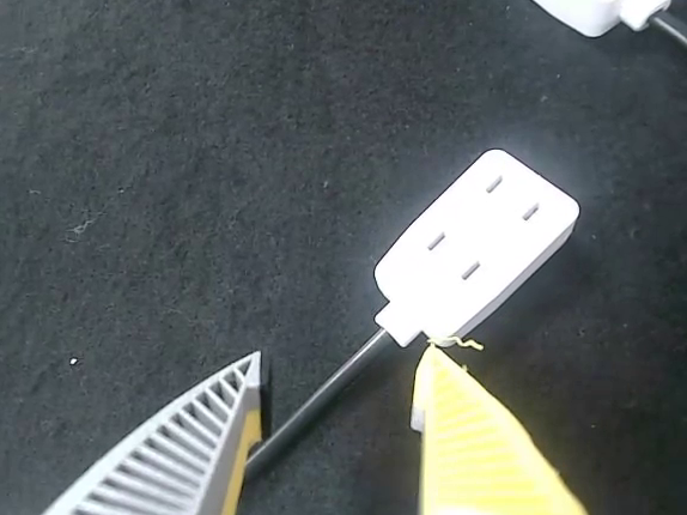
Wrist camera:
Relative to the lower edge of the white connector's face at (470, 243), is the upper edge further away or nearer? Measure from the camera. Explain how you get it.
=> Normal (right, down, forward): x=-0.19, y=-0.29, z=-0.94
Result: further away
